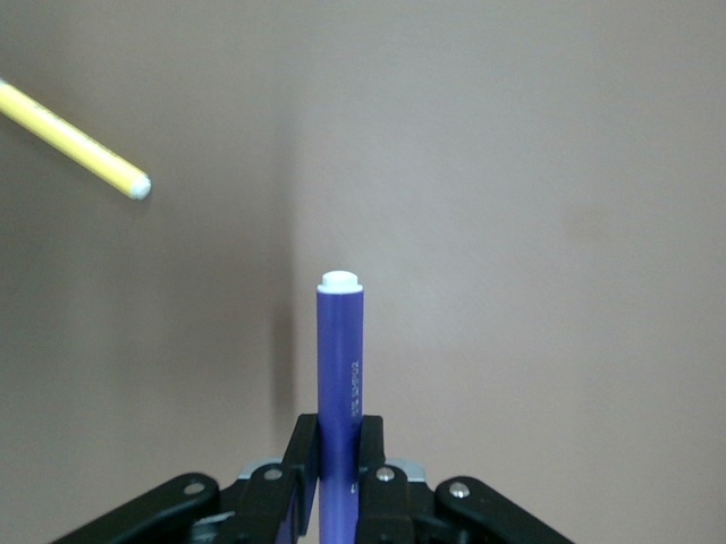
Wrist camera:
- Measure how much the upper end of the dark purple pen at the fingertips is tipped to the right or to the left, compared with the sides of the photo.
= 0°
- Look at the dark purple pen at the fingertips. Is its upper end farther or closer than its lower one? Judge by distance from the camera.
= closer
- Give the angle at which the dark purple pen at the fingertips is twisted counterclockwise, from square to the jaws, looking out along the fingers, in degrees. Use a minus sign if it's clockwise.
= -2
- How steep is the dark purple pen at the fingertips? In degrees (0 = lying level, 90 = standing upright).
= 0°
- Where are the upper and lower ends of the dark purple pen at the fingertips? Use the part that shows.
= (x=340, y=271) and (x=337, y=543)
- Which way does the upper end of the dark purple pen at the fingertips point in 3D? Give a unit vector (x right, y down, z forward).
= [0.02, -1.00, -0.10]
